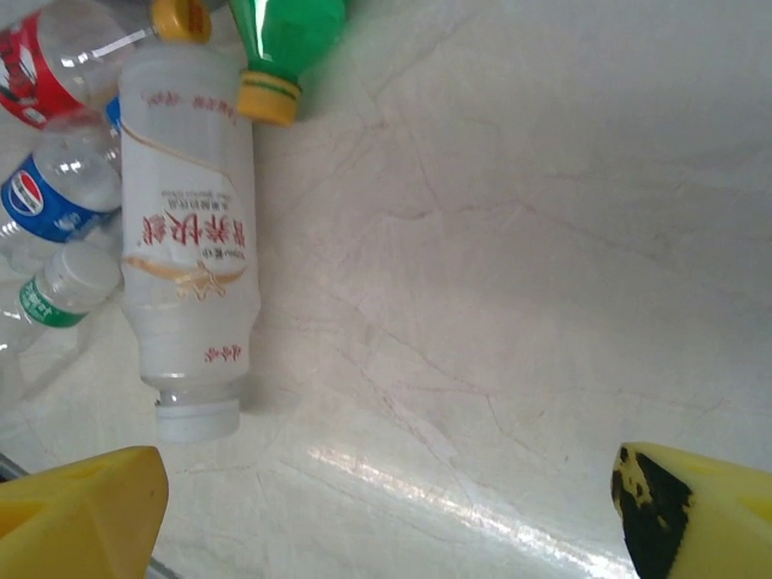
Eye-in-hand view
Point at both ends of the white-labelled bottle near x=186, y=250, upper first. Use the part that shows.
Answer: x=166, y=43 and x=205, y=439
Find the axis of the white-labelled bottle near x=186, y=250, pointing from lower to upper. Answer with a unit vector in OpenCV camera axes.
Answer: [-0.12, -0.99, 0.05]
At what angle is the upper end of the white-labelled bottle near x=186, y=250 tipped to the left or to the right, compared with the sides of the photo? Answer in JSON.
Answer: {"direction": "left", "degrees": 6}
